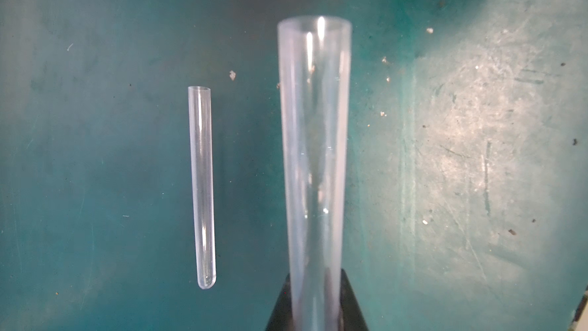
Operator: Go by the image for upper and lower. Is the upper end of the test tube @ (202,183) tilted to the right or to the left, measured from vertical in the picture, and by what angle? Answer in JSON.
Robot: {"direction": "left", "degrees": 3}
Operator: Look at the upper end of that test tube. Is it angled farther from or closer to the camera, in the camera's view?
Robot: closer
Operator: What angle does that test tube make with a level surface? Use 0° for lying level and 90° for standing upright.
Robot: 0°
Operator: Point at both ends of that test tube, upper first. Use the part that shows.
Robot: (198,86) and (207,288)
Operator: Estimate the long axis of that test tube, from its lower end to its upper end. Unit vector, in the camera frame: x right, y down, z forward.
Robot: x=-0.01, y=-0.99, z=-0.17
